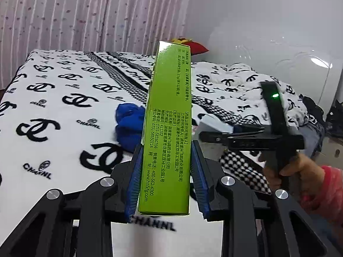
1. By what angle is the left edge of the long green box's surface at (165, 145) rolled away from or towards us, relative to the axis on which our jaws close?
towards by 9°
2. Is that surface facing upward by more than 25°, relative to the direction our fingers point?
yes
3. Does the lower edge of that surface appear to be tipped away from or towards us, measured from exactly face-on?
towards
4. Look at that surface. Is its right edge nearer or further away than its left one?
further away
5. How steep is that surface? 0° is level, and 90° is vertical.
40°
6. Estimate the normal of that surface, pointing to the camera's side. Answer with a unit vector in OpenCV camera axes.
x=0.18, y=-0.36, z=-0.92
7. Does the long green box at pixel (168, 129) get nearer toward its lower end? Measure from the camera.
yes
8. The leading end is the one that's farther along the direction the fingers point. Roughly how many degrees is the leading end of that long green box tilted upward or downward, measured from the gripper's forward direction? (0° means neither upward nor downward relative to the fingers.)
up by 46°
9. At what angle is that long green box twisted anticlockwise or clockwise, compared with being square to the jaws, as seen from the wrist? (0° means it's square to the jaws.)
clockwise by 4°
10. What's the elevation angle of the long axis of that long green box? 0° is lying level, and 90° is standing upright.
40°
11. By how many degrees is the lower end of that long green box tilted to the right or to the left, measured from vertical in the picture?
left by 3°
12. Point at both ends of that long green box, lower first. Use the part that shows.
(164, 215) and (172, 41)
